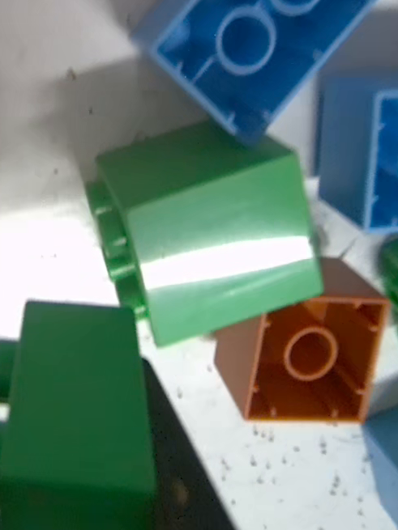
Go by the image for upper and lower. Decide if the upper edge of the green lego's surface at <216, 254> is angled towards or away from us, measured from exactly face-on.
Towards us.
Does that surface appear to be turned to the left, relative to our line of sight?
No.
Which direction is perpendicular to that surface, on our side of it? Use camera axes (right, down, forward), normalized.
x=0.32, y=0.46, z=-0.83
